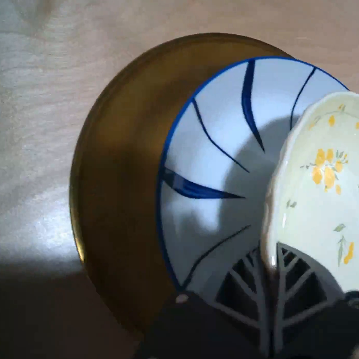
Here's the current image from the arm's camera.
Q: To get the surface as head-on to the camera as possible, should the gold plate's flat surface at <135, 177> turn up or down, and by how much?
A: turn it down by 7°
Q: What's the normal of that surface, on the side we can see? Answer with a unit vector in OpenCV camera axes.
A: (0.23, -0.12, -0.97)
